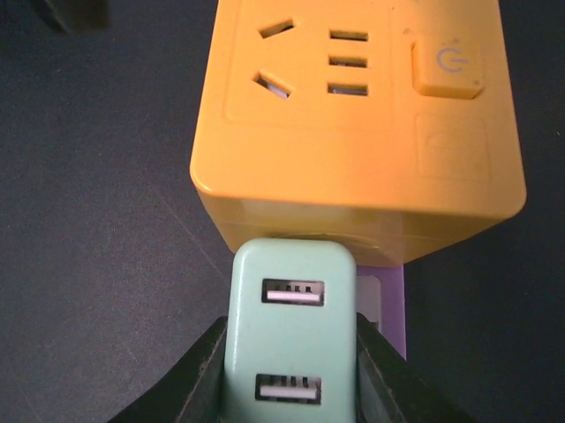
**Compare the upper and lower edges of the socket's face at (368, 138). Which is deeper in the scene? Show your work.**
Normal (right, down, forward): x=0.00, y=-0.27, z=-0.96
Result: upper

